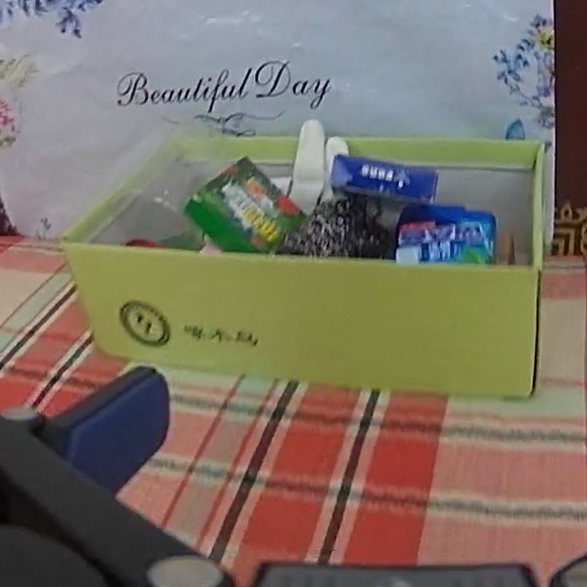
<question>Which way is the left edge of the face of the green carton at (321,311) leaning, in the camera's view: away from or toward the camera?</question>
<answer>away from the camera</answer>
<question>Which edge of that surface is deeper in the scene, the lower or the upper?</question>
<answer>the lower edge</answer>
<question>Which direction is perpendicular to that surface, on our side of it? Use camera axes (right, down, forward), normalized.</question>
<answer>[-0.30, 0.59, -0.75]</answer>
